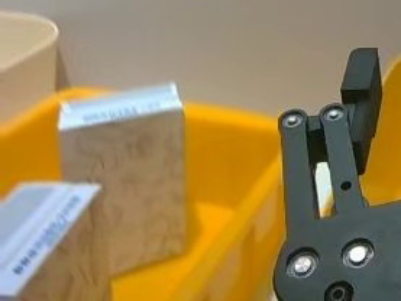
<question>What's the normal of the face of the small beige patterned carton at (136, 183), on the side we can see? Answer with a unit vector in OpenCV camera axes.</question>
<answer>(0.19, 0.49, -0.85)</answer>
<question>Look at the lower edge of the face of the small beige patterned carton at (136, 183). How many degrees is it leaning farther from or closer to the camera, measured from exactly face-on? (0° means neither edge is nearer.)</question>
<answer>farther by 32 degrees</answer>
